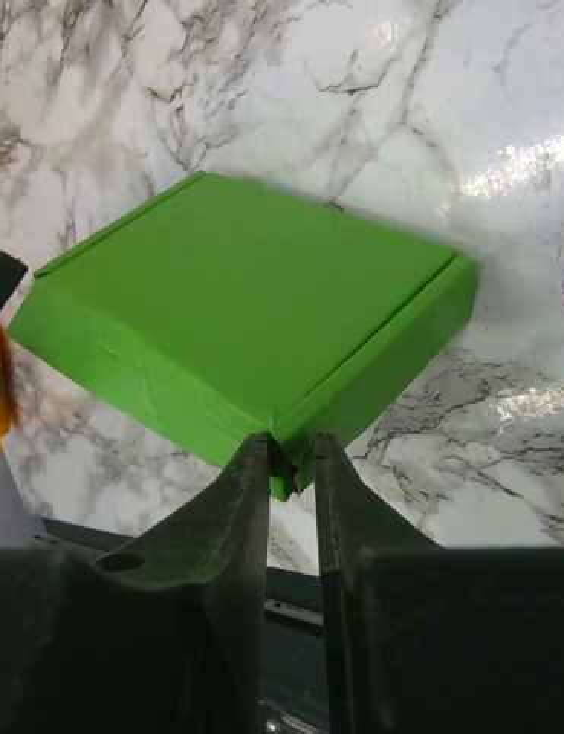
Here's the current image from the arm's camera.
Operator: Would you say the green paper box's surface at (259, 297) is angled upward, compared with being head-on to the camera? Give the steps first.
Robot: Normal (right, down, forward): (-0.19, -0.70, -0.69)
Result: yes
